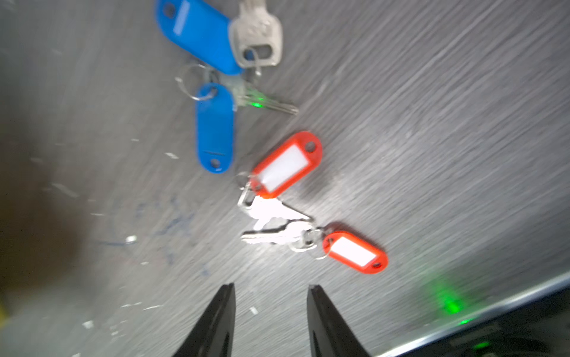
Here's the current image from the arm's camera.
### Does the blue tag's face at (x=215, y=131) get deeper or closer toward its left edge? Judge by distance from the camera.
deeper

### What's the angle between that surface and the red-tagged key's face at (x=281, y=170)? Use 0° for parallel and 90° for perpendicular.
1 degree

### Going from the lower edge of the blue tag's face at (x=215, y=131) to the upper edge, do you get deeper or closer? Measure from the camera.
closer

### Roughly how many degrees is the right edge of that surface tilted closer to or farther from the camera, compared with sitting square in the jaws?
6 degrees closer

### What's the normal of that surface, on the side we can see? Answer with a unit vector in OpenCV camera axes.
x=-0.07, y=0.40, z=-0.91

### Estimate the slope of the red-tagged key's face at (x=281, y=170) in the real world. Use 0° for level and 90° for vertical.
1 degree

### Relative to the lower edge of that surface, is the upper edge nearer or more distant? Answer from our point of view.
nearer

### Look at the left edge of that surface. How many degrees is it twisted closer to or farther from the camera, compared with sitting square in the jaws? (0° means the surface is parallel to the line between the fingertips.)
6 degrees farther

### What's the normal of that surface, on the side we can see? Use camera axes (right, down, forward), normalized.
x=-0.08, y=0.38, z=-0.92

